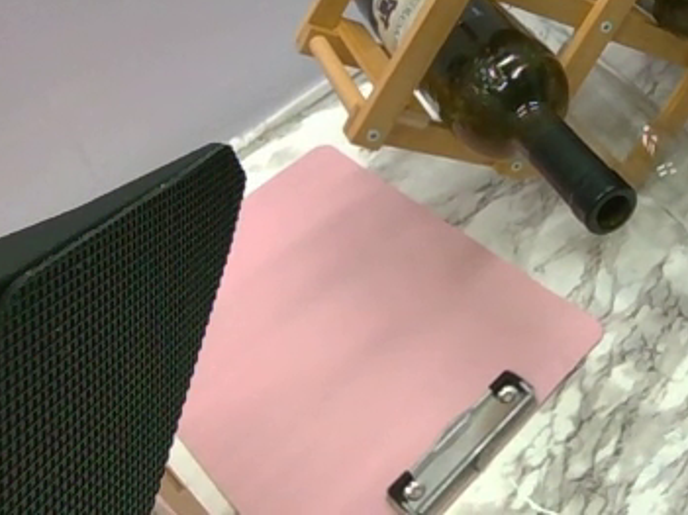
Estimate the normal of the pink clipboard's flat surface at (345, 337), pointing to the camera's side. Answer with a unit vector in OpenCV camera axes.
x=-0.31, y=-0.64, z=-0.70
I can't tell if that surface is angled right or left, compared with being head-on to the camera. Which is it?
left
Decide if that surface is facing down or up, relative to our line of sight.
up
